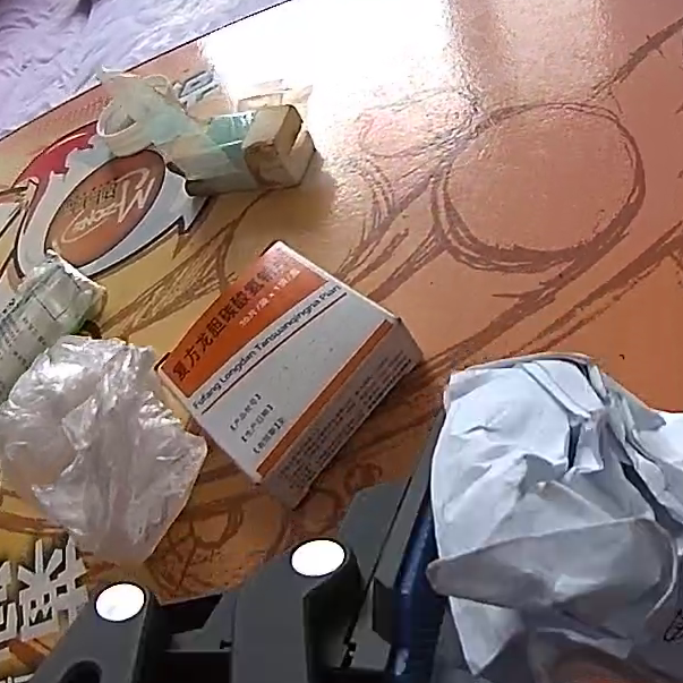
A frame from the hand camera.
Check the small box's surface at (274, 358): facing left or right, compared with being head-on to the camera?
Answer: left
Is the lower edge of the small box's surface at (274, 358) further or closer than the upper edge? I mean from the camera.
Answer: closer
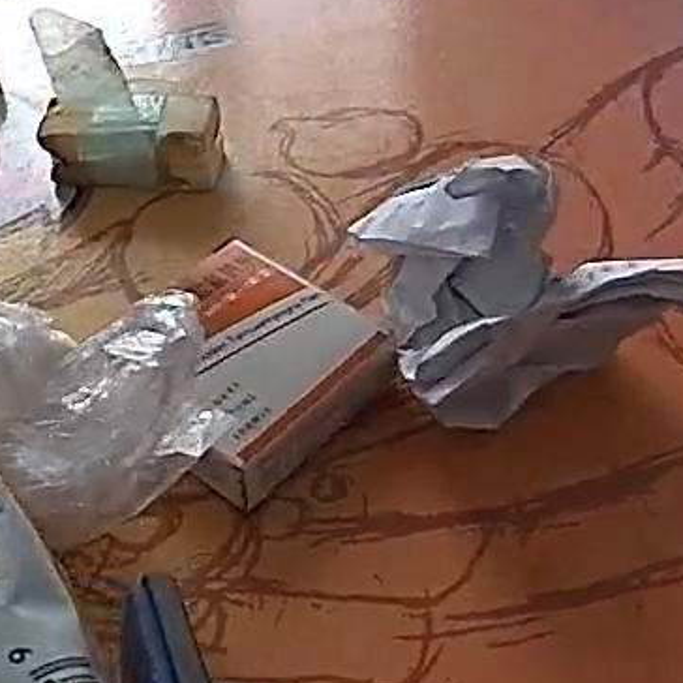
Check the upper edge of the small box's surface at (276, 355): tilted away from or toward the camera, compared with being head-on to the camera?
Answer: away from the camera
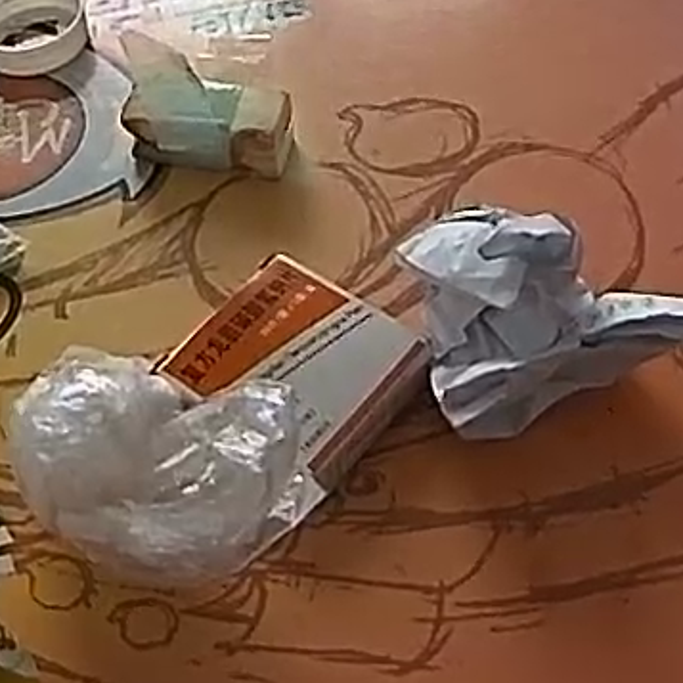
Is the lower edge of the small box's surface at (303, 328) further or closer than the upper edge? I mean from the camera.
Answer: closer
